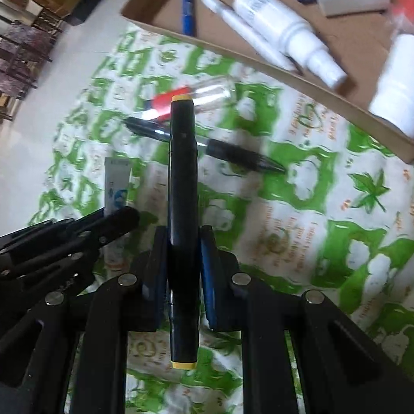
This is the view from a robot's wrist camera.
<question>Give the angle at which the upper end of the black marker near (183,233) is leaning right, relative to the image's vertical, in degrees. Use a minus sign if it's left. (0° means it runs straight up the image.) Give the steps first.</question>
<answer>Ends: upper (181,95); lower (185,367)
Result: -1</answer>
